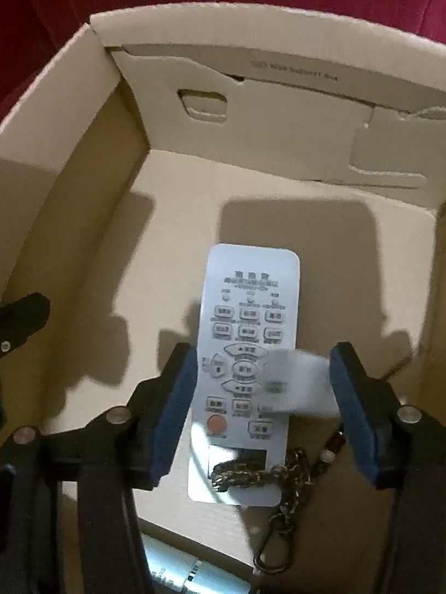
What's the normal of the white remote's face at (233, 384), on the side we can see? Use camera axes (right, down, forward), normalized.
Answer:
[-0.18, -0.13, -0.97]
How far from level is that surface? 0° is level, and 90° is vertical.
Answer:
6°
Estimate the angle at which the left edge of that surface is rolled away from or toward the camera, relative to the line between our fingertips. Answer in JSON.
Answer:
{"direction": "away", "degrees": 4}
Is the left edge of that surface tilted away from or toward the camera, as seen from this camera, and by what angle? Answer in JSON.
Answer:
{"direction": "away", "degrees": 9}
